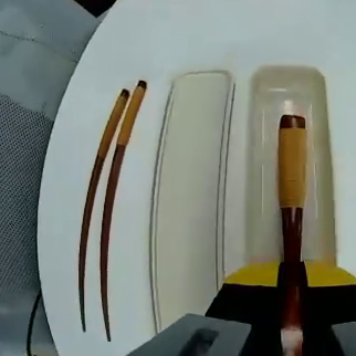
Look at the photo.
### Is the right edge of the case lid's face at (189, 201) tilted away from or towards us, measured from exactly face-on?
Towards us.

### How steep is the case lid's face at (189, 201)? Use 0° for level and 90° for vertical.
0°.

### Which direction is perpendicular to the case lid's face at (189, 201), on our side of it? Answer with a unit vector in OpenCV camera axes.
x=-0.40, y=-0.22, z=-0.89

